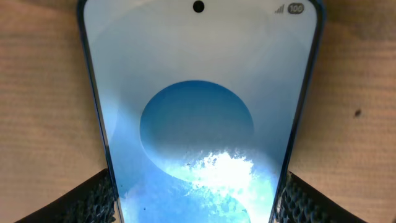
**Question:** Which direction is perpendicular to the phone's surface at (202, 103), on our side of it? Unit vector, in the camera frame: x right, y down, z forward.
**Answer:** (-0.03, 0.36, -0.93)

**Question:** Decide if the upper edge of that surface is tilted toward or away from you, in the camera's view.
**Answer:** Toward.

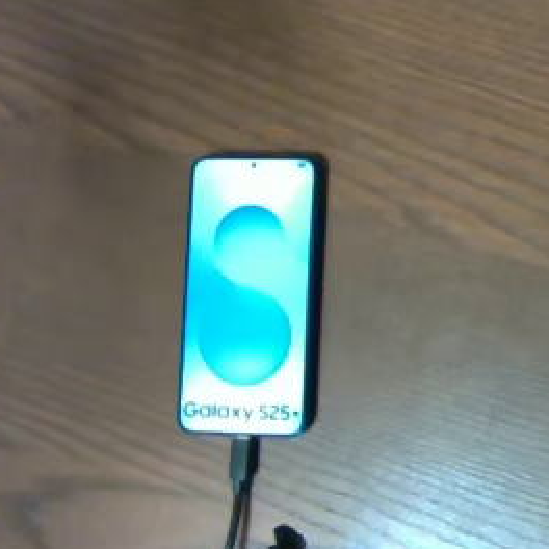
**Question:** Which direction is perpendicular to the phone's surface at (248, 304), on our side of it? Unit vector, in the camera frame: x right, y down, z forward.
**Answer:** (-0.52, -0.11, -0.85)

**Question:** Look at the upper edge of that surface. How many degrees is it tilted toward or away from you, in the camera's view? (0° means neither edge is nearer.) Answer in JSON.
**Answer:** {"direction": "away", "degrees": 5}

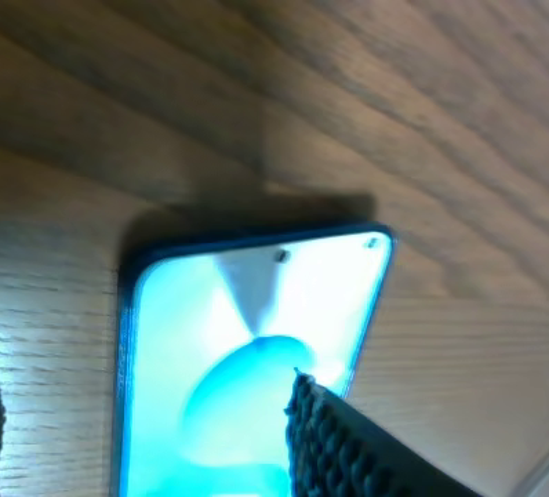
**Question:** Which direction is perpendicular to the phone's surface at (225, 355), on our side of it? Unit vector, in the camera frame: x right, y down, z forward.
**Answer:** (0.58, 0.41, -0.71)

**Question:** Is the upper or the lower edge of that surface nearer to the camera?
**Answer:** The upper edge.

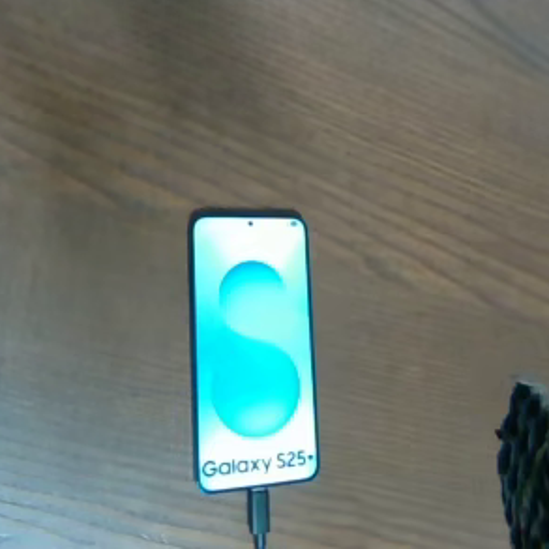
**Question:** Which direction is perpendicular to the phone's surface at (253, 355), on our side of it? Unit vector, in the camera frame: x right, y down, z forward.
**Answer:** (0.35, -0.08, -0.93)

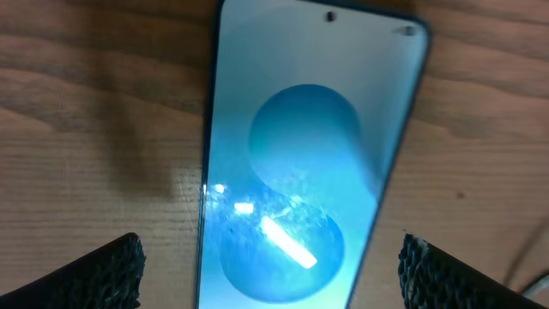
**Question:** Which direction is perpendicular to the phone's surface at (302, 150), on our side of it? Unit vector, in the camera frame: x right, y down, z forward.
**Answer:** (0.09, 0.33, -0.94)

